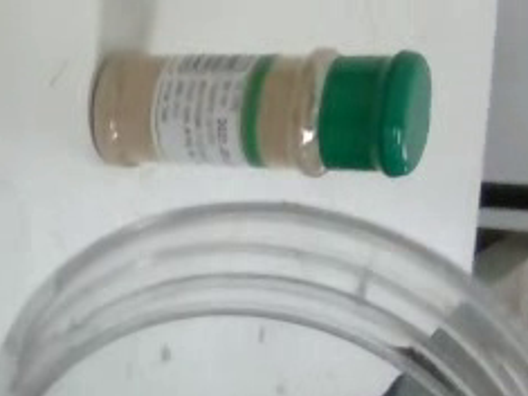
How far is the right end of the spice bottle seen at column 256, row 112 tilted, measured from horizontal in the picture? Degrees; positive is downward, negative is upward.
1
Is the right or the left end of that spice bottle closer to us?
right
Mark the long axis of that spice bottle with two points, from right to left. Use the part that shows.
column 430, row 115 and column 91, row 108
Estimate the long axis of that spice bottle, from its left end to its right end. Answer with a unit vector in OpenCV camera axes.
x=0.92, y=0.08, z=-0.38
